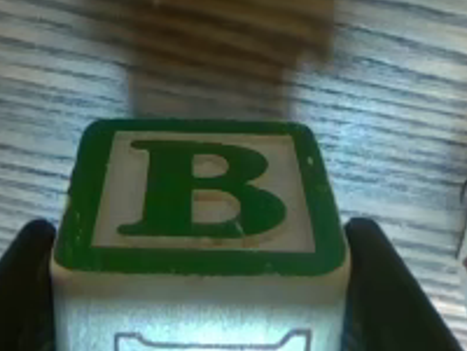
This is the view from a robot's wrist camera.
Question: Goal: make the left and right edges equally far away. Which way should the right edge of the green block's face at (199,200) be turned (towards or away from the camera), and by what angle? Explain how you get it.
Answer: Normal (right, down, forward): [0.04, -0.80, -0.60]
Result: turn it 2° towards the camera

